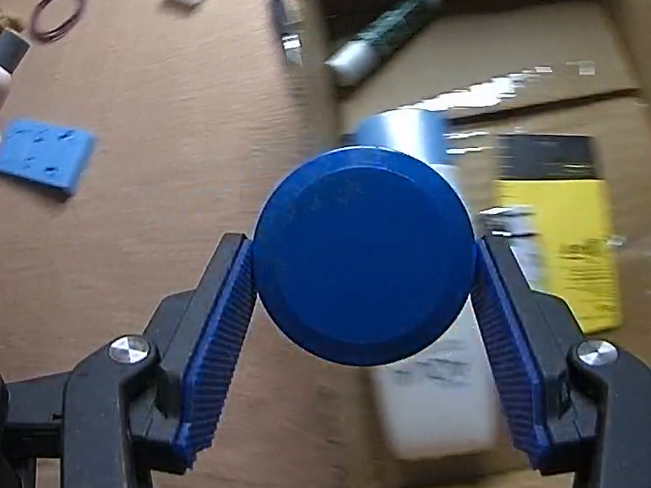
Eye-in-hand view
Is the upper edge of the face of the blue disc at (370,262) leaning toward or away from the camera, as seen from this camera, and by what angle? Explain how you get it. Normal (right, down, forward): x=-0.11, y=0.01, z=-0.99
Result: 3° toward the camera
